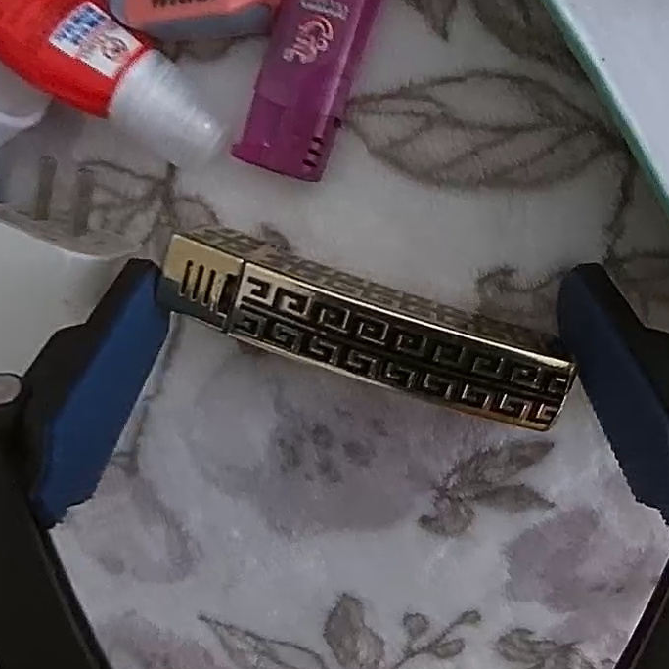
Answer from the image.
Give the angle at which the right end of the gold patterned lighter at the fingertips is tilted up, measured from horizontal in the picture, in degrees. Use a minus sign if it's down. -19
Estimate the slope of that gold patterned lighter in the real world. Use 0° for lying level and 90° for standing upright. 4 degrees.
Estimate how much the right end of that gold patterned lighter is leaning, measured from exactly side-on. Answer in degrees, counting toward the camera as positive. 1
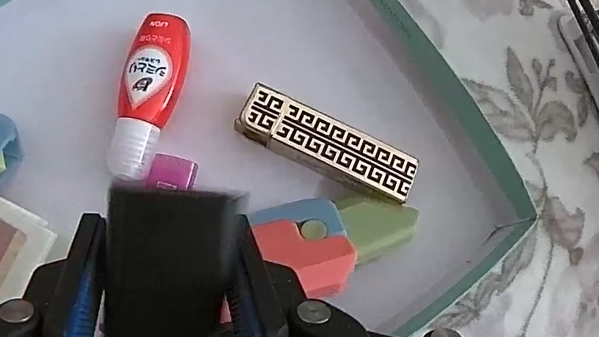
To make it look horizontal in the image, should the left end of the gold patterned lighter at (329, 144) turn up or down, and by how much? Turn it 26 degrees down.
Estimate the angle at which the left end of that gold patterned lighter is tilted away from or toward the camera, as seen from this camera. 3 degrees toward the camera.
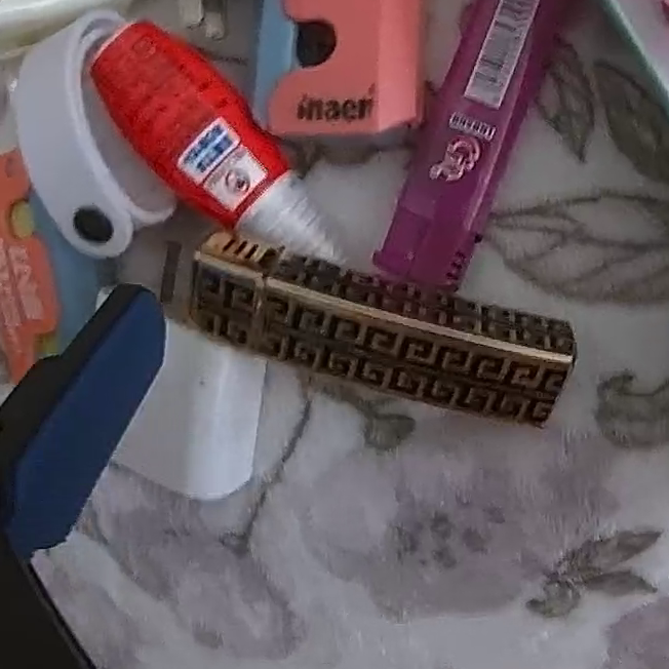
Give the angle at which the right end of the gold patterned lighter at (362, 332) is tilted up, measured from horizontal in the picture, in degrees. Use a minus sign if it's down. -16
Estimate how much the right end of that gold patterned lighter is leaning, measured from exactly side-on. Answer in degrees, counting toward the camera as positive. 2
